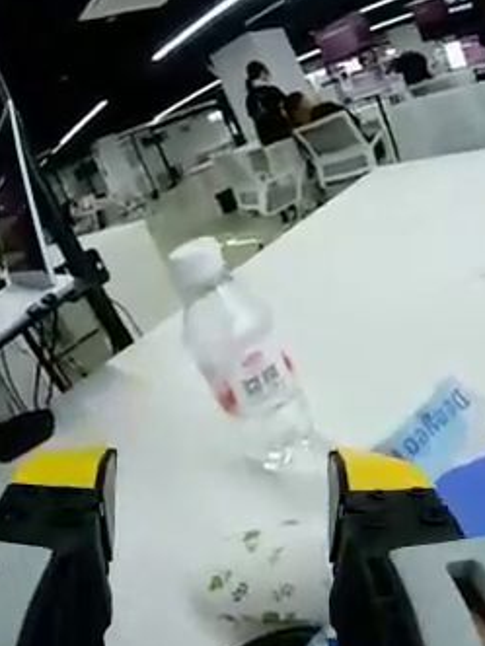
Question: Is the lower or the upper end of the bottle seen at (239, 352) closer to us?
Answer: upper

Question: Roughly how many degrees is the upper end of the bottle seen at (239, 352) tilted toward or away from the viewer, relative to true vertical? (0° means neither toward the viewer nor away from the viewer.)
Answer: 9° away

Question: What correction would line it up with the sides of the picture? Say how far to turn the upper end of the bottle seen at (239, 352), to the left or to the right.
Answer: turn it 25° right

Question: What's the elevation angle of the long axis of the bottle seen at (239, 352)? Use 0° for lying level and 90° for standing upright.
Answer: 81°

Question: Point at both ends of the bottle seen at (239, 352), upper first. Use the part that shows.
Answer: (187, 242) and (291, 461)

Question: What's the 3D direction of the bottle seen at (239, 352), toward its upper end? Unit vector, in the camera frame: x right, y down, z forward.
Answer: (-0.40, -0.87, -0.27)

